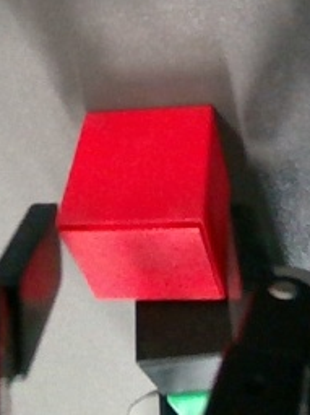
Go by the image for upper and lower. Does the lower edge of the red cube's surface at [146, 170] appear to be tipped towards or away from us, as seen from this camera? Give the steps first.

Normal (right, down, forward): (-0.19, -0.52, -0.83)
Result: towards us

